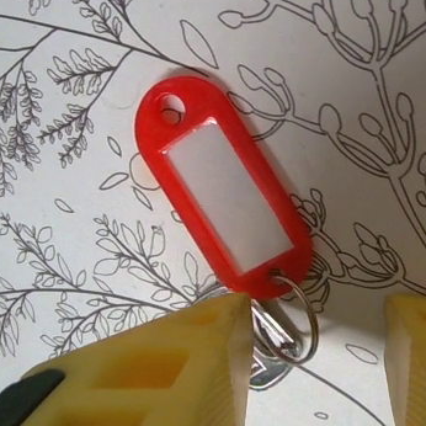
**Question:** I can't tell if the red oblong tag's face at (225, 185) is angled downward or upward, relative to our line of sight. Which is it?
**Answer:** Down

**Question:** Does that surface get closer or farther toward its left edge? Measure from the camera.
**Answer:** Farther

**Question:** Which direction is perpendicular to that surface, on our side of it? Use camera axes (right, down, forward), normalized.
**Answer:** (-0.37, 0.27, -0.89)

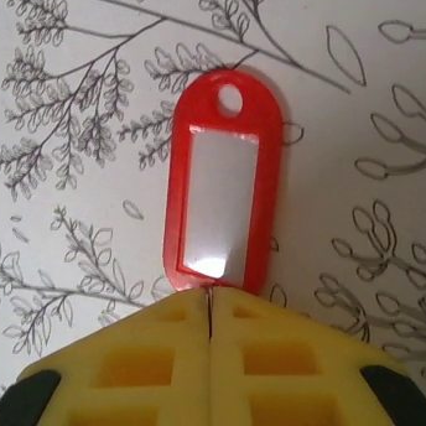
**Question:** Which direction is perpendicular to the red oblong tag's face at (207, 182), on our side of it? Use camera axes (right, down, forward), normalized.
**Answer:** (-0.46, 0.30, -0.84)

